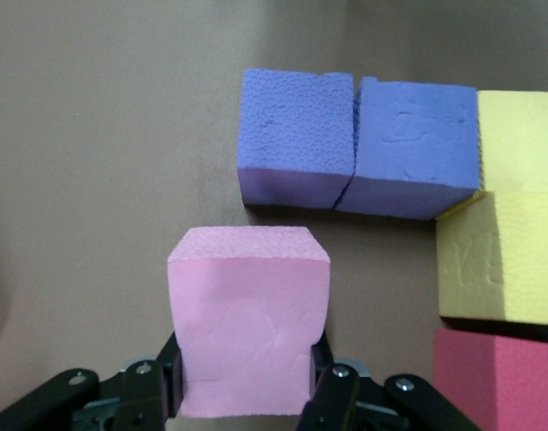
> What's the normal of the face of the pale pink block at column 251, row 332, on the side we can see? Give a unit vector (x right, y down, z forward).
x=0.08, y=0.16, z=-0.98
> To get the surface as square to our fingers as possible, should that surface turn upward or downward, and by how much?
Turn it upward by 5°.
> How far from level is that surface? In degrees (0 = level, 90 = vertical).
25°.
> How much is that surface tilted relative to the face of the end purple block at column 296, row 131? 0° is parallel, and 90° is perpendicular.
25°.
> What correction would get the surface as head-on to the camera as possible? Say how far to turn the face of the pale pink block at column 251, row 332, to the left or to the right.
Turn it to the left by 2°.
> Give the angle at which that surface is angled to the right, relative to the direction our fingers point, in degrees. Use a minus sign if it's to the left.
5
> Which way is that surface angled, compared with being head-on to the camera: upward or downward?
Downward.
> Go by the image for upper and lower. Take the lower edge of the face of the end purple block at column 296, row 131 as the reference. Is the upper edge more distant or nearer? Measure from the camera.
More distant.
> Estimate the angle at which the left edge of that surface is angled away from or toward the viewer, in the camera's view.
Toward the viewer by 4°.
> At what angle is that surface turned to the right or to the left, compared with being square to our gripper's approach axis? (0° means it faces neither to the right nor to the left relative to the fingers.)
To the right by 1°.
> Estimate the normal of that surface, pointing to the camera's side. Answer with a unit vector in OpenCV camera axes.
x=0.01, y=-0.27, z=-0.96
